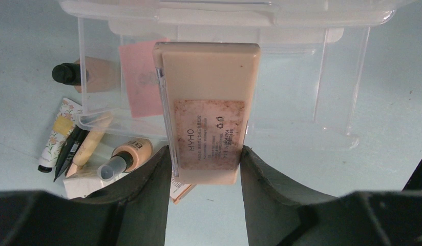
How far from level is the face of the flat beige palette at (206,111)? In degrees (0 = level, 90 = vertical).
34°
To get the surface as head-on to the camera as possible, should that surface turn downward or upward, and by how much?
turn it 41° upward
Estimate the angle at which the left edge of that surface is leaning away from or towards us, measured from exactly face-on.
3° away from us
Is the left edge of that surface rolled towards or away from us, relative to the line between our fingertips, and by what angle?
2° away from us
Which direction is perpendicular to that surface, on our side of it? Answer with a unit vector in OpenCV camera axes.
[-0.02, 0.69, -0.73]
